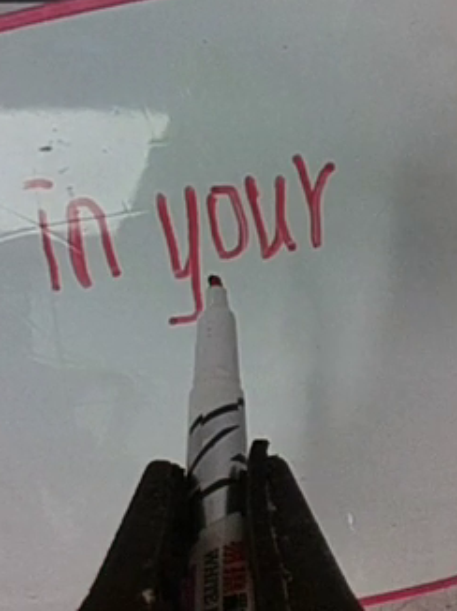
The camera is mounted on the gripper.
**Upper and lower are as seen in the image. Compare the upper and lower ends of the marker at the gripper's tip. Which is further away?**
upper

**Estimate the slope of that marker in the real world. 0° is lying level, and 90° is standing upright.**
24°

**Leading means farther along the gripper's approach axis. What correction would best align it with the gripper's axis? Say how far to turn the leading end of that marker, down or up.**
turn it 4° up

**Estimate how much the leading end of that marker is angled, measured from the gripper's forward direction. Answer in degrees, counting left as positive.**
0

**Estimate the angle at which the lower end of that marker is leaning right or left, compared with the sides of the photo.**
0°

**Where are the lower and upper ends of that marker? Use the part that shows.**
(217,610) and (217,276)

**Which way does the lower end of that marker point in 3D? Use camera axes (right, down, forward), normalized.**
(0.02, 0.57, -0.82)

